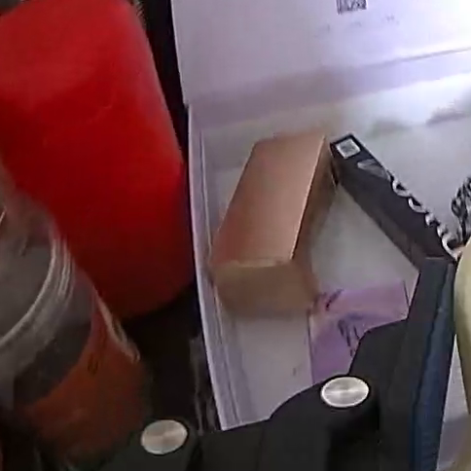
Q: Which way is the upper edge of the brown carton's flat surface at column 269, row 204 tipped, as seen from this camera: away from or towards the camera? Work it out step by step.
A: Normal (right, down, forward): [-0.31, -0.71, -0.63]
Result: away
